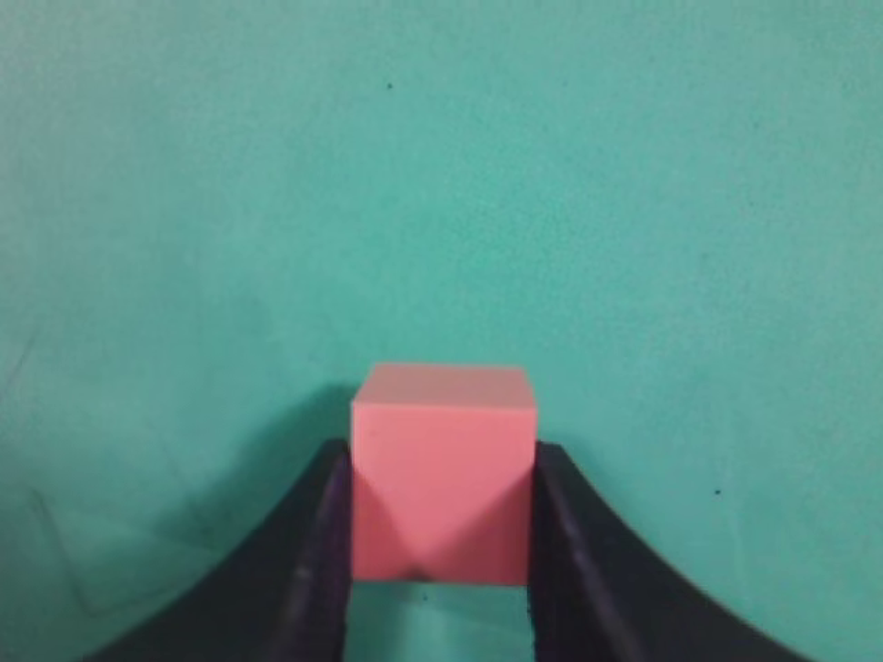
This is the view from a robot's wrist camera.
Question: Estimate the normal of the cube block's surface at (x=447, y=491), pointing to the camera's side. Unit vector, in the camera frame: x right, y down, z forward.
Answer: x=-0.02, y=0.07, z=-1.00

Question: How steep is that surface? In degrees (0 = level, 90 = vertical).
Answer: 8°

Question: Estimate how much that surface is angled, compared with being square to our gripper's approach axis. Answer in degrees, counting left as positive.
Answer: 3

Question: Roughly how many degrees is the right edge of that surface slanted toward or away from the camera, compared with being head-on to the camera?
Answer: 0°

